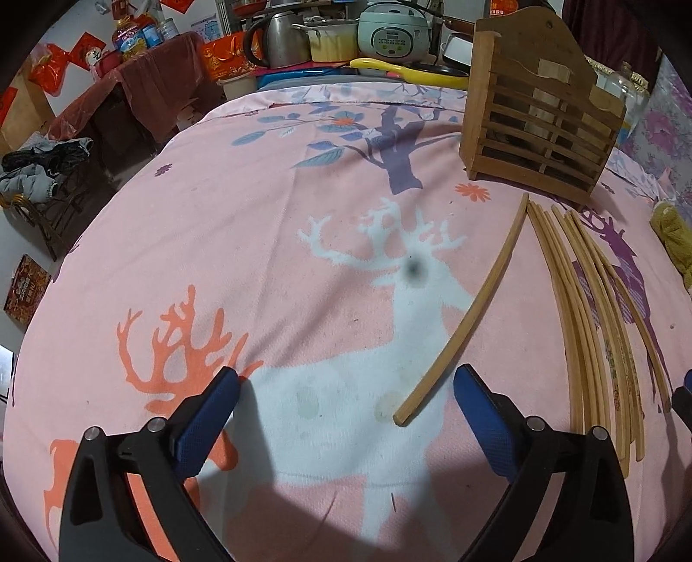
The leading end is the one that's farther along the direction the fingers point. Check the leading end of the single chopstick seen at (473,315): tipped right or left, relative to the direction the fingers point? right
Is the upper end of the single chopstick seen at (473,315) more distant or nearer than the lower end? more distant
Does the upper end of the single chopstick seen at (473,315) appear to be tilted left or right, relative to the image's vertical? right
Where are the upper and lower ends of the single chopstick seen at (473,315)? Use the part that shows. (530,194) and (397,426)
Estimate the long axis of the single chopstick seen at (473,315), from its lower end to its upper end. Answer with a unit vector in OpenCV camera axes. x=0.65, y=-0.63, z=0.42
